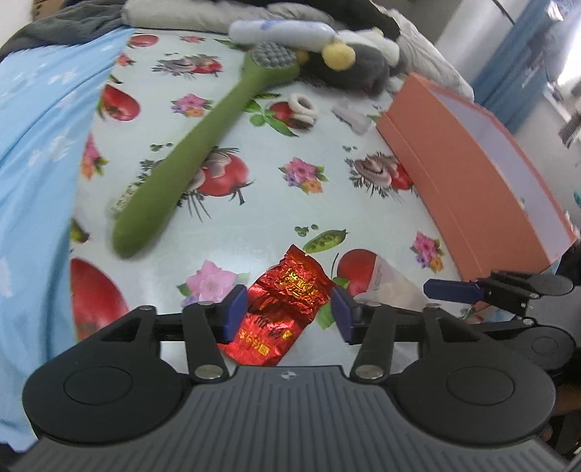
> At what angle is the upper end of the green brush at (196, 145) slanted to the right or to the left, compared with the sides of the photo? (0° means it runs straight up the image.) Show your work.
Ends: upper (286, 46); lower (123, 258)
Result: 38 degrees right
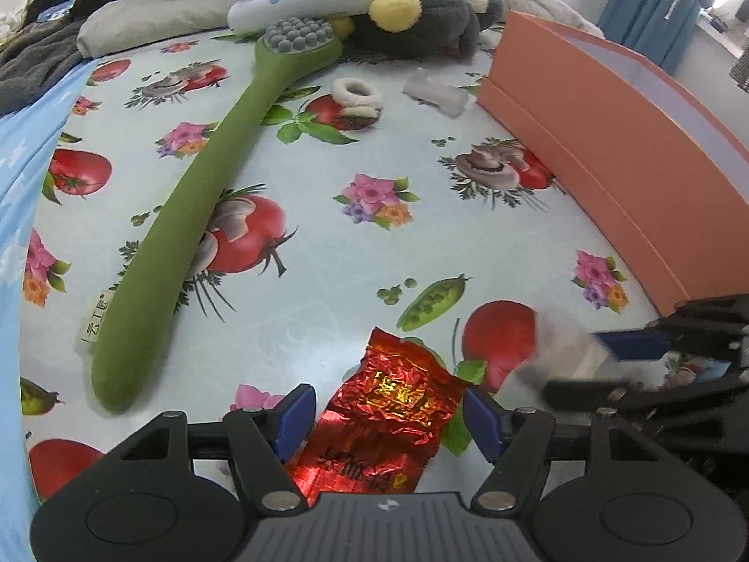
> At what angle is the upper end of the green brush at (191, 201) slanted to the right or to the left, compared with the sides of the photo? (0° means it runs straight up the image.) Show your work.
Ends: upper (321, 18); lower (112, 411)
Result: 28 degrees right
